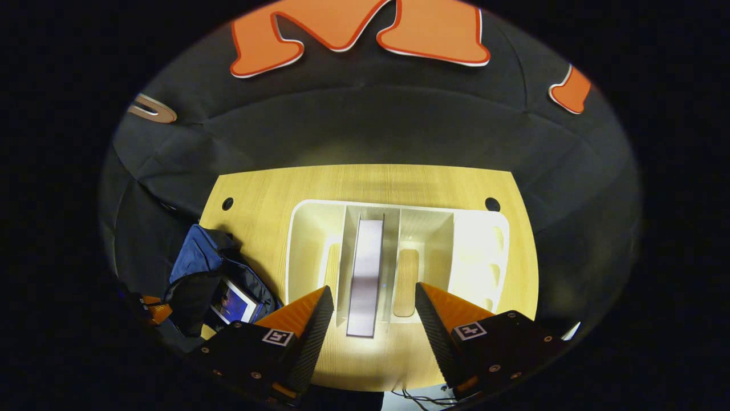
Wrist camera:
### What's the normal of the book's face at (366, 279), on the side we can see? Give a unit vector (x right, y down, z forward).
x=-0.24, y=-0.52, z=-0.82

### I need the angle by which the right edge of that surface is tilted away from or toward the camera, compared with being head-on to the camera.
toward the camera by 14°

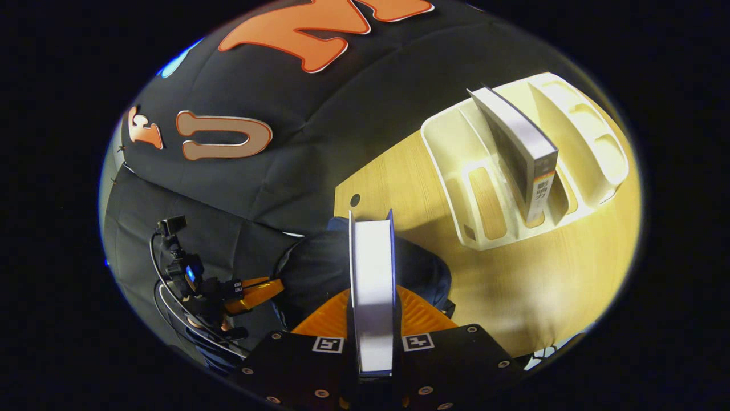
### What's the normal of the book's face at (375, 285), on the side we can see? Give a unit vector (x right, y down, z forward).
x=-0.04, y=-0.37, z=-0.93

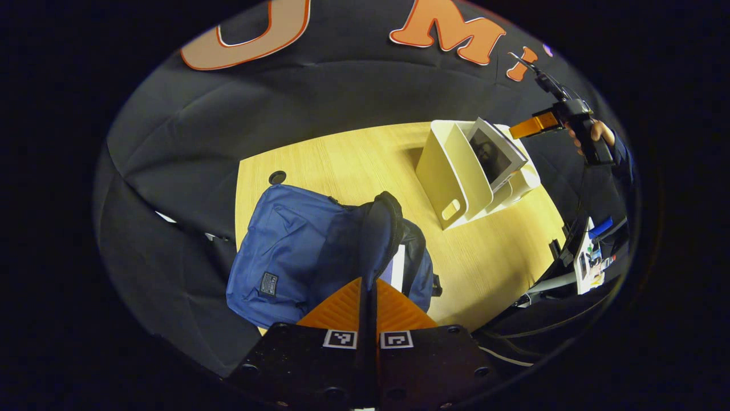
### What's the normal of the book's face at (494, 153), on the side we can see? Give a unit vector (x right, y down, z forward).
x=-0.97, y=0.21, z=-0.15

